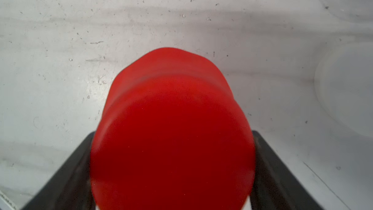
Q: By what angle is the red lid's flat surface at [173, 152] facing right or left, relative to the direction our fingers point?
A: Right by 5 degrees.
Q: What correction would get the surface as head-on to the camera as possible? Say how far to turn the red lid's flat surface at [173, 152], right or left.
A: Turn it left by 5 degrees.
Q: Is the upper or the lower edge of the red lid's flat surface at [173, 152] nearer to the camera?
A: Upper.
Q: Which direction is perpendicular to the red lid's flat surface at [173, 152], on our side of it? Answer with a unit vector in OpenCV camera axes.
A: x=0.13, y=0.40, z=-0.91
